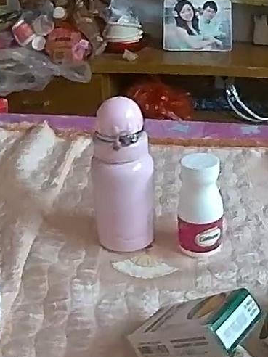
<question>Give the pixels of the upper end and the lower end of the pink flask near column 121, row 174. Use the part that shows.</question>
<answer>column 115, row 96 and column 128, row 252</answer>
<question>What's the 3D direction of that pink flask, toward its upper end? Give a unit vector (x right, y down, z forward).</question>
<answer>(-0.07, -0.92, -0.39)</answer>
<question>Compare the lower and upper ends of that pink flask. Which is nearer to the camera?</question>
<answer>Upper.</answer>
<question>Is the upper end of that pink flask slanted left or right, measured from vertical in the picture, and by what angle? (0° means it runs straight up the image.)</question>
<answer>Left by 5°.</answer>
